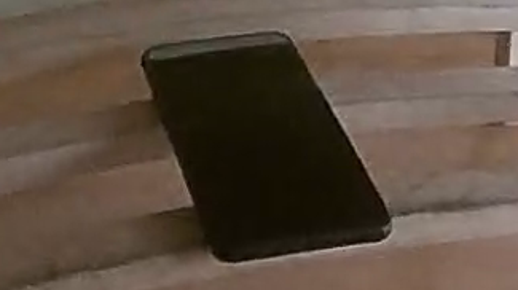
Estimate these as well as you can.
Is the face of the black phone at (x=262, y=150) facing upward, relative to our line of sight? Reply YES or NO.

YES

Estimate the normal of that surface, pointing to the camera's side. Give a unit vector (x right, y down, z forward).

(0.04, -0.79, -0.62)

